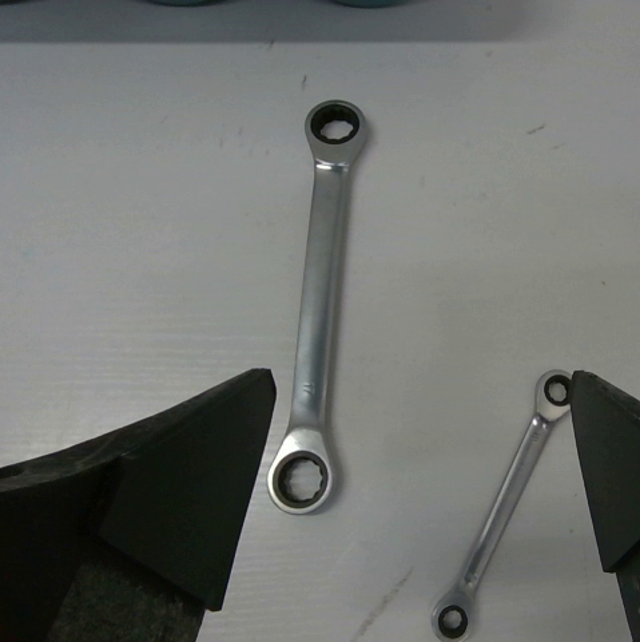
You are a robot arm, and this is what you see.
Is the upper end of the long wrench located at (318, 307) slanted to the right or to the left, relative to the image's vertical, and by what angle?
6 degrees right
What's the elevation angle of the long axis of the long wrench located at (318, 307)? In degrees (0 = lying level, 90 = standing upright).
1 degree
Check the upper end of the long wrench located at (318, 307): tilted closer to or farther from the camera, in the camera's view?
Farther
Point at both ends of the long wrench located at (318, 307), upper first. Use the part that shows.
(340, 100) and (297, 514)
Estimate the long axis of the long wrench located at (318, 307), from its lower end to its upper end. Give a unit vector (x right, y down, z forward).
x=0.09, y=-0.96, z=0.27
